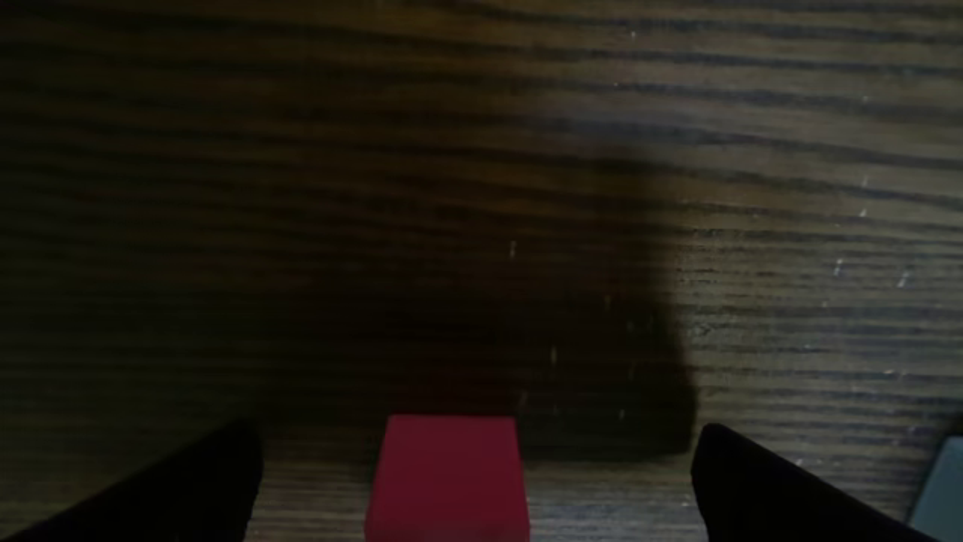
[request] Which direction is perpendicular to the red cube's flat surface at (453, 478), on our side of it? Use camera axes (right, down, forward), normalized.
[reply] [0.04, -0.90, -0.43]
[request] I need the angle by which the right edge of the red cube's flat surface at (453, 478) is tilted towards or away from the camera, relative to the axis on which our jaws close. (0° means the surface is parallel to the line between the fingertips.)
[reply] away by 3°
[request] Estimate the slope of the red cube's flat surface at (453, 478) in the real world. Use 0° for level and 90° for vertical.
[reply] 83°
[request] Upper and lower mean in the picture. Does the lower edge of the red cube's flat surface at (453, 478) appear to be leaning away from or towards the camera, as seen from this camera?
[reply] towards
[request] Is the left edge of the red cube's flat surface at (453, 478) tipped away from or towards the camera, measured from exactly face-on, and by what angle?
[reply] towards by 1°
